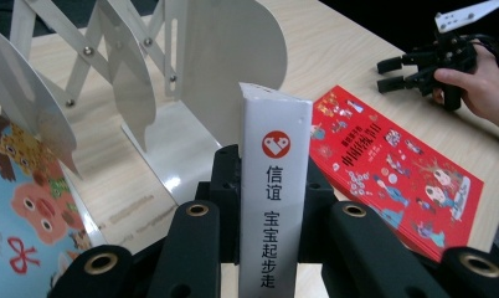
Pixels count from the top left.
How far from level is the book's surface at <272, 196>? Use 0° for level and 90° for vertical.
55 degrees
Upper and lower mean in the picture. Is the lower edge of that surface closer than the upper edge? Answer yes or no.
no
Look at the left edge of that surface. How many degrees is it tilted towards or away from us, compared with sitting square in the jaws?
away by 1 degree
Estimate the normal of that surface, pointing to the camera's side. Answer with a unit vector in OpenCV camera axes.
x=0.04, y=0.26, z=-0.97
